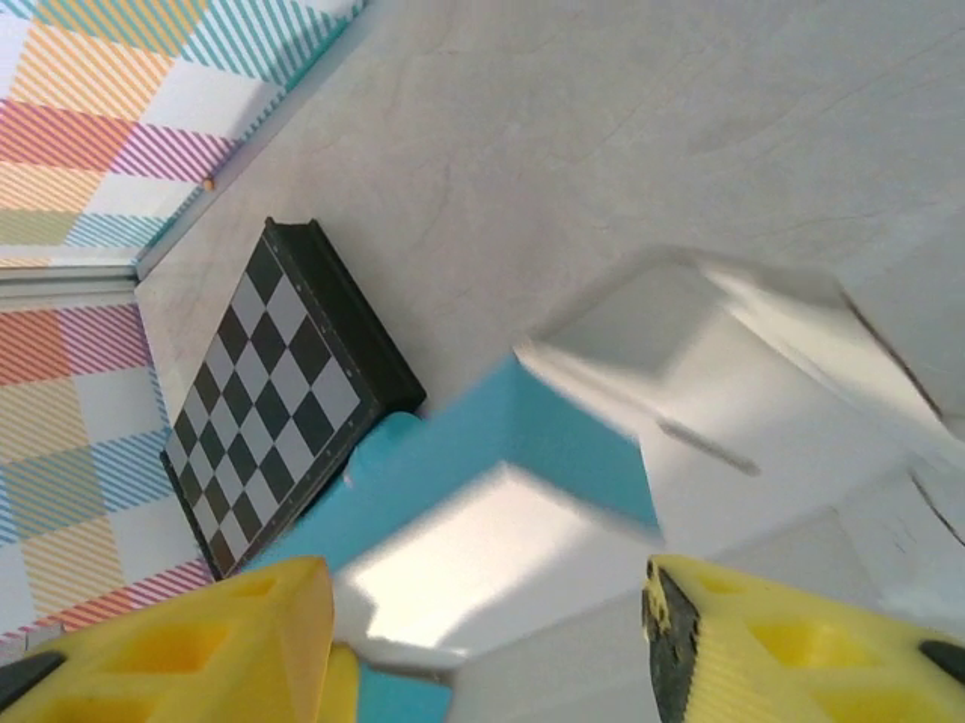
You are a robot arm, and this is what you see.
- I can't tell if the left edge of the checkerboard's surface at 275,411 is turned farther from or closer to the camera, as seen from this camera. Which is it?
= Farther from the camera.
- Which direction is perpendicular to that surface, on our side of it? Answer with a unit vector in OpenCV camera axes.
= [-0.63, 0.14, -0.76]
